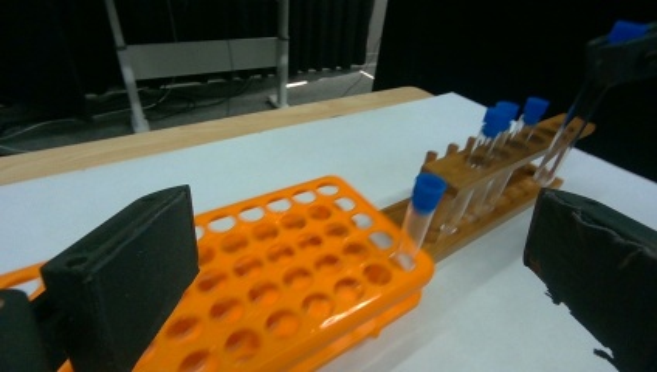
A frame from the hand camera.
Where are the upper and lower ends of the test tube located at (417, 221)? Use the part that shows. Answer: (433, 174) and (402, 268)
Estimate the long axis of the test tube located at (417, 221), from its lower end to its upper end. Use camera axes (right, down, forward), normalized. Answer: x=0.05, y=-0.75, z=-0.66
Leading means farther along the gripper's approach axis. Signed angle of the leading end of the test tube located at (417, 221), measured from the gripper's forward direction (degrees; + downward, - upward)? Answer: 66
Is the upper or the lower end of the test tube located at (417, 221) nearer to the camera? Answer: the upper end
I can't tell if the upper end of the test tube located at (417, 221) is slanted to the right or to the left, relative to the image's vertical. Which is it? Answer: to the right
